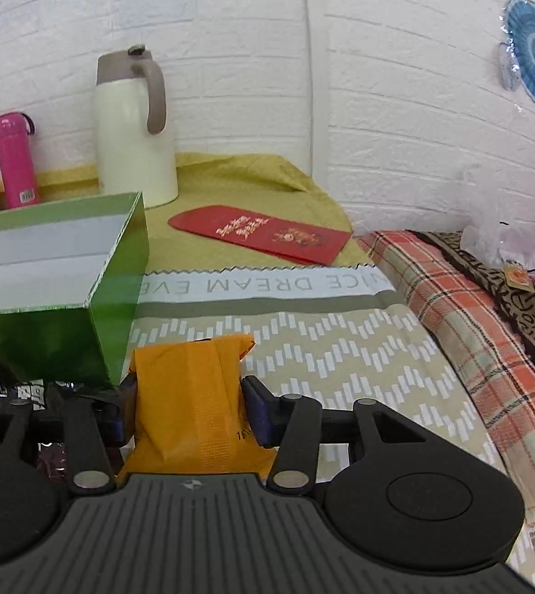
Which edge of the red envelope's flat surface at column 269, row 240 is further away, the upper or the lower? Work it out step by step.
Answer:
Normal (right, down, forward): (0.04, -0.83, -0.55)
Result: upper
